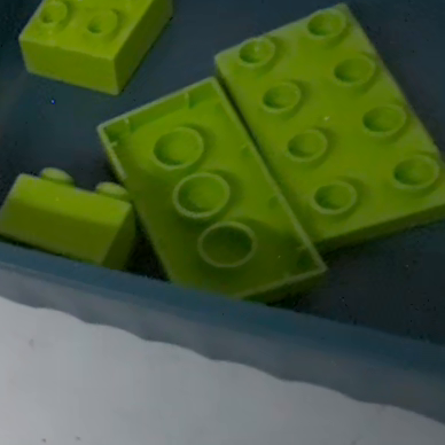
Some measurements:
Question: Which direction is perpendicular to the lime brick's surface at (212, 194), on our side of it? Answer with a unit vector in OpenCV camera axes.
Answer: (0.03, -0.47, -0.88)

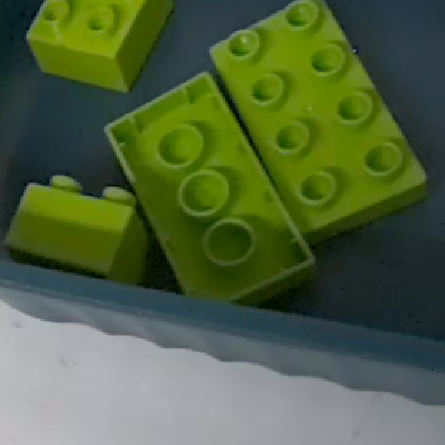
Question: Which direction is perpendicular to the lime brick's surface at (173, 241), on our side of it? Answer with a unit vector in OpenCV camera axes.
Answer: (-0.08, -0.45, -0.89)

